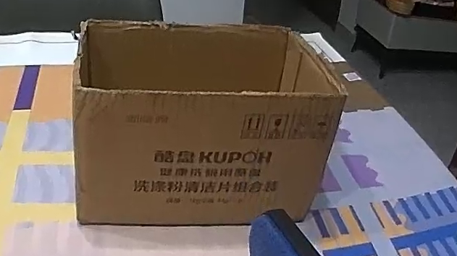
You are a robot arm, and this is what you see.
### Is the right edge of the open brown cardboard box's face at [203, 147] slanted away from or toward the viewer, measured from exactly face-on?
away from the viewer

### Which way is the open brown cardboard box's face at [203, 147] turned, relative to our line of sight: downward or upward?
downward

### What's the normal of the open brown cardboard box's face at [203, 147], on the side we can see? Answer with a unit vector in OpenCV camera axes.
(0.19, 0.58, -0.79)

